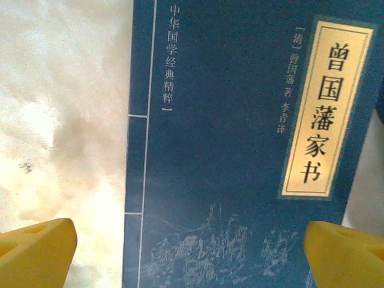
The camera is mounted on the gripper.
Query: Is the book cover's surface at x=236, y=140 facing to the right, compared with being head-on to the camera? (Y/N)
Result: Y
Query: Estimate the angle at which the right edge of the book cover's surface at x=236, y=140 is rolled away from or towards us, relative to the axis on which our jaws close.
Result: 11 degrees away from us.
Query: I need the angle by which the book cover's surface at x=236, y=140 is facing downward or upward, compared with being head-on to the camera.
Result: 14 degrees downward.
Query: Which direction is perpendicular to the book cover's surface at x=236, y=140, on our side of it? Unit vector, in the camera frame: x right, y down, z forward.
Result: x=0.20, y=0.24, z=-0.95
